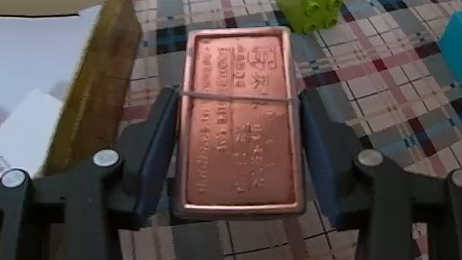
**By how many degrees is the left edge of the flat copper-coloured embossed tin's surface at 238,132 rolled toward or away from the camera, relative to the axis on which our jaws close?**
2 degrees away.

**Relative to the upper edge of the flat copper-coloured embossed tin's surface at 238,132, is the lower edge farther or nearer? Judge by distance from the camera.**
Nearer.

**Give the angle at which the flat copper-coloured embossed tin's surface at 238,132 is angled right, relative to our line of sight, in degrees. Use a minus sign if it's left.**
-1

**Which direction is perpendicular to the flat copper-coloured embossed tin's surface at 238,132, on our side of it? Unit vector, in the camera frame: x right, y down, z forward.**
[-0.04, -0.35, -0.94]

